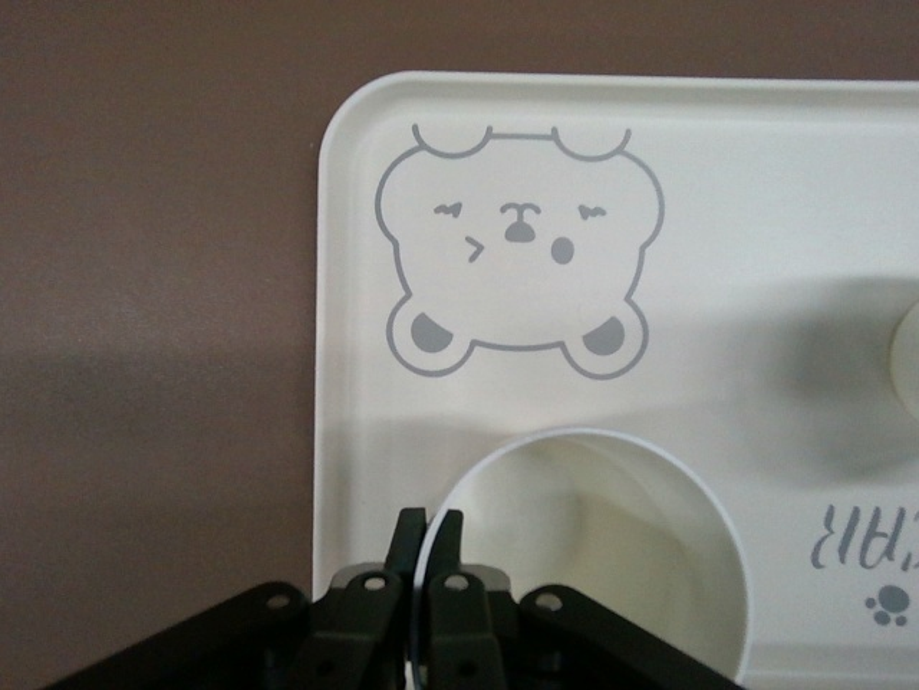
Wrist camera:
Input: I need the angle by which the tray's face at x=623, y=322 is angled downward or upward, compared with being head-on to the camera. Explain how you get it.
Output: Normal (right, down, forward): [0.00, 0.00, -1.00]
Result: 2° up
